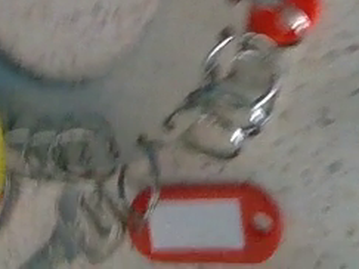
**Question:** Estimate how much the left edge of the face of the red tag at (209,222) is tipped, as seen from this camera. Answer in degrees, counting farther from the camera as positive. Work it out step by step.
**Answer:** Normal (right, down, forward): [-0.39, 0.27, -0.88]
Result: 22

